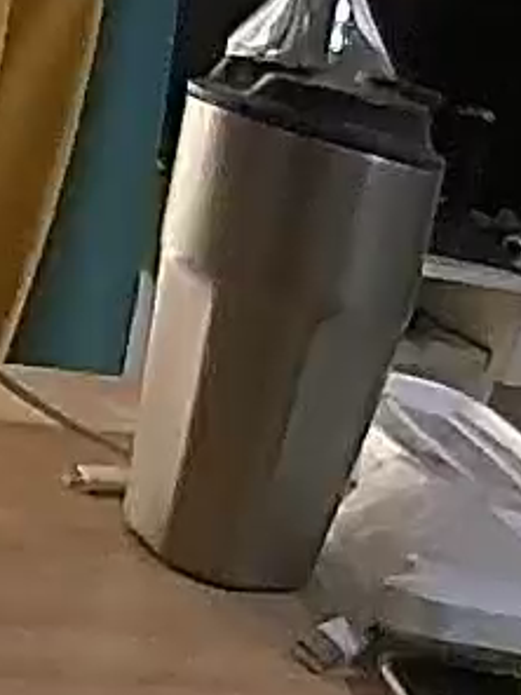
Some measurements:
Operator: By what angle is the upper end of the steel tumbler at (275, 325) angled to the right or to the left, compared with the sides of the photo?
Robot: 12° right
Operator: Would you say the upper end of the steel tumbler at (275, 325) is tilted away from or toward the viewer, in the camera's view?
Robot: toward
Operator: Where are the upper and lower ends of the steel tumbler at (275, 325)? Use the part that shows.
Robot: (321, 62) and (213, 586)
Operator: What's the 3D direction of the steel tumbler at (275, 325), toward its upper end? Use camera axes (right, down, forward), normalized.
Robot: [0.23, -0.93, -0.27]
